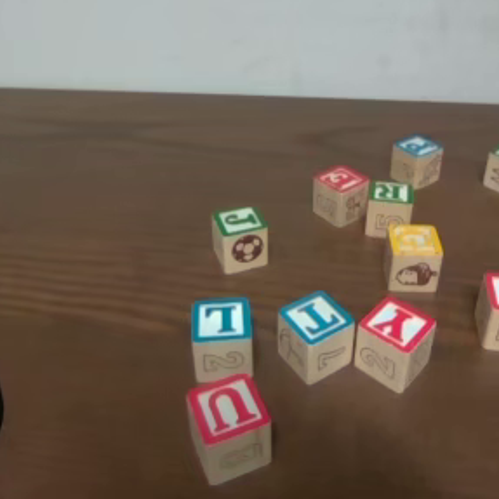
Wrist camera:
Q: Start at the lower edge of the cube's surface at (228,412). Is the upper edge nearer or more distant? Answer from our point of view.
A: More distant
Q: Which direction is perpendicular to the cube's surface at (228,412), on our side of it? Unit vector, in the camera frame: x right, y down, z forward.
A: x=-0.03, y=-0.78, z=-0.62
